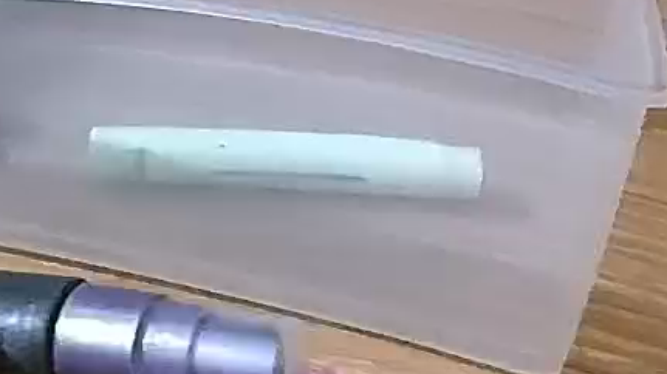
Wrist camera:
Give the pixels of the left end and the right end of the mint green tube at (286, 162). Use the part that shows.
(87, 154) and (484, 179)

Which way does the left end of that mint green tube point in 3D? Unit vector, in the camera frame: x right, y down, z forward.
x=-0.96, y=-0.07, z=0.27

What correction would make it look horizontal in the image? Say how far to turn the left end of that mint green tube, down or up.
Turn it down by 4°

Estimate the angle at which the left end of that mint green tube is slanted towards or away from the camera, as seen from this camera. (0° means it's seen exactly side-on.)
Away by 19°

